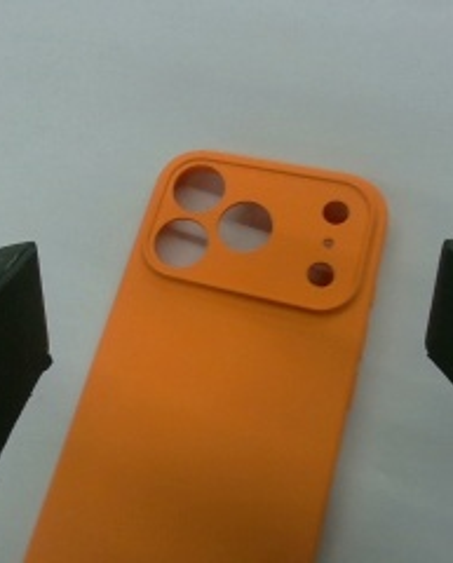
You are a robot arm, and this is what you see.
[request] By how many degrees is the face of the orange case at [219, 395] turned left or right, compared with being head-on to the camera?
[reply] 8° left
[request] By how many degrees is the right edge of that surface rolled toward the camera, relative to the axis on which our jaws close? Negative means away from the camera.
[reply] 10
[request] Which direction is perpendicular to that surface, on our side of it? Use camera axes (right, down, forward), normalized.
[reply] (-0.13, -0.30, -0.95)
